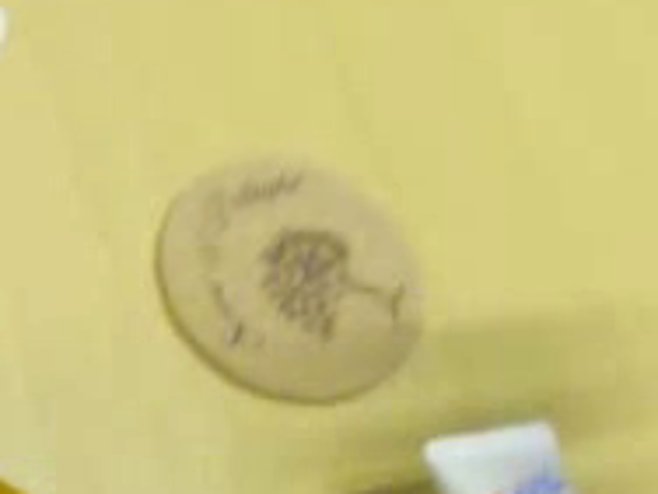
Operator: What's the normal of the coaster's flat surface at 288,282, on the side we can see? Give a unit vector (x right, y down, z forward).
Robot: [0.44, -0.48, -0.76]
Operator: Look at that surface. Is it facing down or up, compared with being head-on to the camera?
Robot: Up
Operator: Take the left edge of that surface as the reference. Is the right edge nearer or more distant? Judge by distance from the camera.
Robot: More distant
